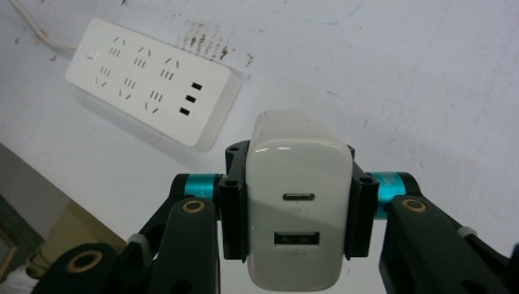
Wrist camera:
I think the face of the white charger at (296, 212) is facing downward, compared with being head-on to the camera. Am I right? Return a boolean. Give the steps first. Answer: Normal (right, down, forward): [-0.04, 0.26, -0.97]
Result: true
